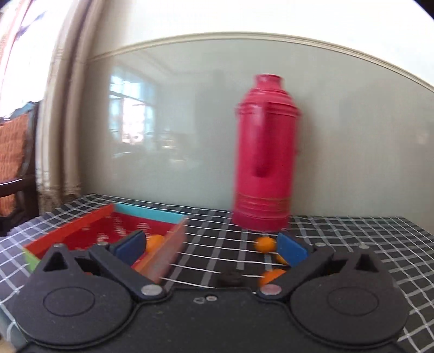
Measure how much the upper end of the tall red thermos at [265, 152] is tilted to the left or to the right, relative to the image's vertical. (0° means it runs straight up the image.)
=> right by 3°
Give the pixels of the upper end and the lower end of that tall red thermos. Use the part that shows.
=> [267, 74] and [258, 231]
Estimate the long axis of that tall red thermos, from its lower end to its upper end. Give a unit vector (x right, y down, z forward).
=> (0.03, -0.98, -0.19)
